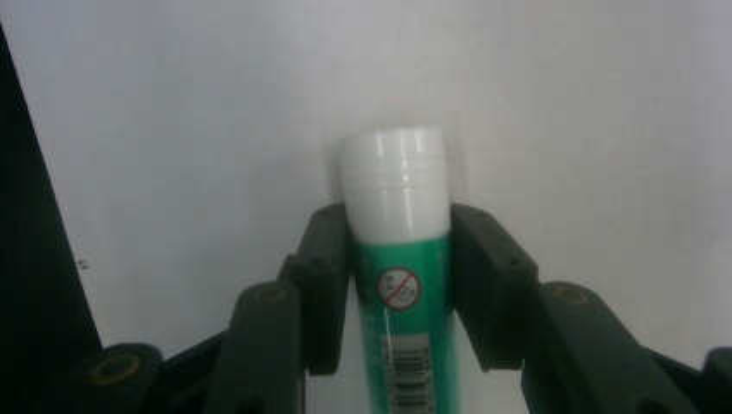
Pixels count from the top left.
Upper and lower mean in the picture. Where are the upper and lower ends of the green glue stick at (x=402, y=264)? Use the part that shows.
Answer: (x=394, y=129) and (x=411, y=413)
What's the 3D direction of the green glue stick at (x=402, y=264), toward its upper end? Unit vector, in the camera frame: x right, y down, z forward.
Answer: [-0.07, -0.99, -0.10]
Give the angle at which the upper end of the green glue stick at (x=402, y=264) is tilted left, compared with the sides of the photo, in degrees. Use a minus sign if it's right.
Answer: 3
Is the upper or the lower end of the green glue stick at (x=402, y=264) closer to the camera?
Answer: Upper
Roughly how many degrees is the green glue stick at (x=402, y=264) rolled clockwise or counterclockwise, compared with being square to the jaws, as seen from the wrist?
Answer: Counterclockwise by 4°
